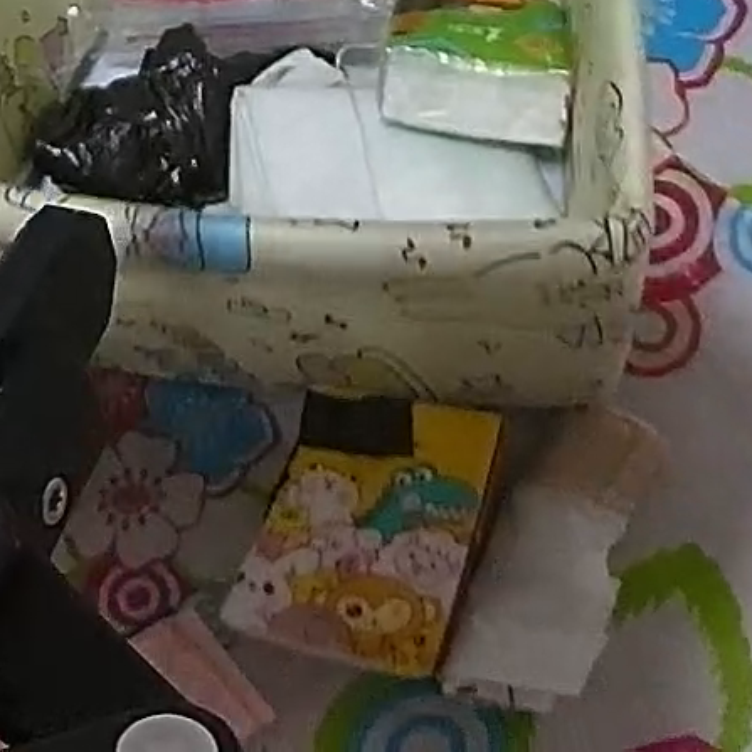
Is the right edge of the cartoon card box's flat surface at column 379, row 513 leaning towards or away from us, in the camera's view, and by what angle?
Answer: Towards by 5 deg.
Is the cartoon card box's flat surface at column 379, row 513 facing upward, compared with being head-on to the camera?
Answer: Yes.
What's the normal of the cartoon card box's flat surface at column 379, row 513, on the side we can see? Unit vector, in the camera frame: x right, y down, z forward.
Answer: (-0.09, -0.36, -0.93)
